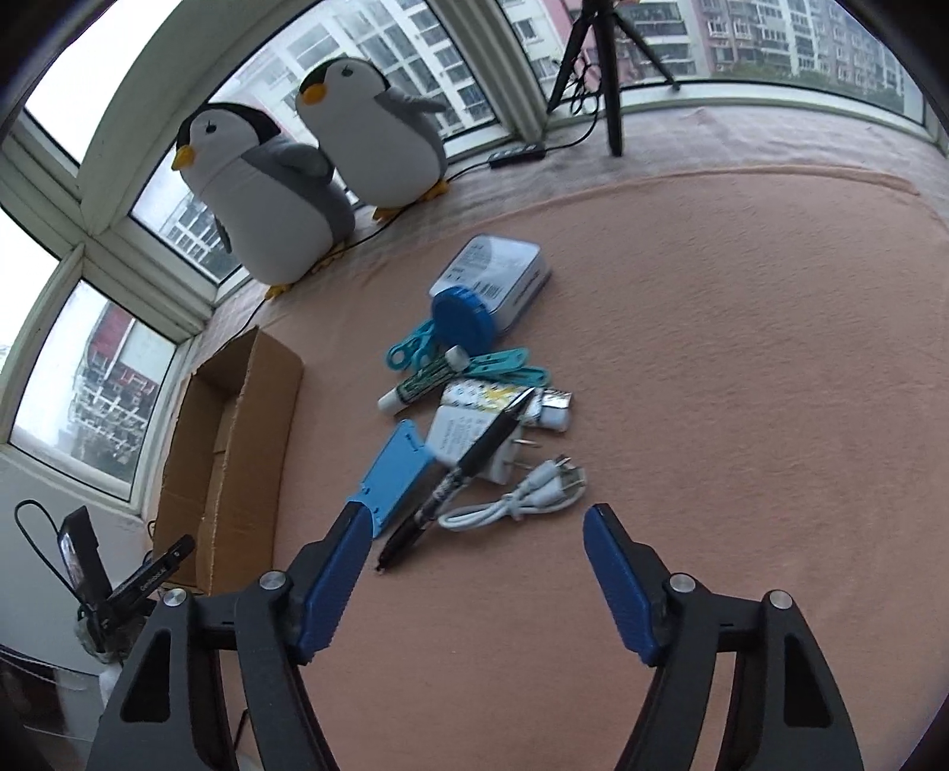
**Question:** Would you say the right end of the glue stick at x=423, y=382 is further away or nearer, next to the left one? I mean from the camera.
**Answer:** Nearer.

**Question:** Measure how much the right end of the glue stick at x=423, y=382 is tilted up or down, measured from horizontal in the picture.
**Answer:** Up by 34°.

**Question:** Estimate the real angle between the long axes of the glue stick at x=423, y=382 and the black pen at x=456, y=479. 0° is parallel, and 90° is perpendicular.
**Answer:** 20°.

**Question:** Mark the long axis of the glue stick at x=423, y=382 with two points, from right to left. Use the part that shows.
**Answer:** x=467, y=353 and x=380, y=411

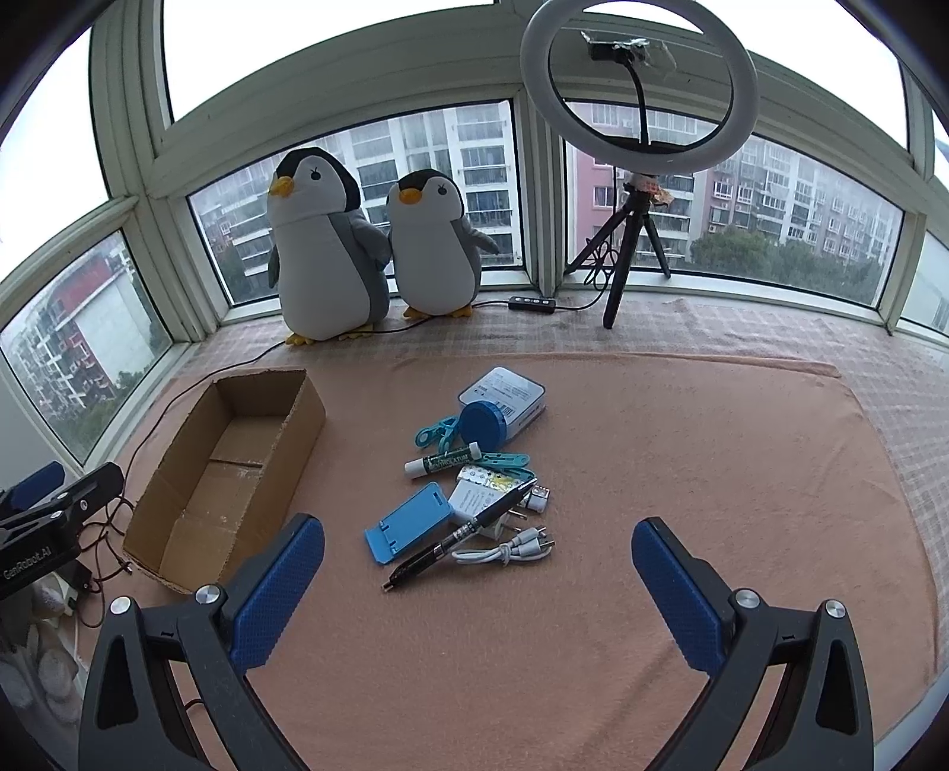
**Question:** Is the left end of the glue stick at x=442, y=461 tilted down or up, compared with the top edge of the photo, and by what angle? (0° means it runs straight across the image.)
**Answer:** Down by 15°.

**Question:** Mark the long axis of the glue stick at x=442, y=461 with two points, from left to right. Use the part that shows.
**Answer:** x=404, y=471 and x=480, y=451

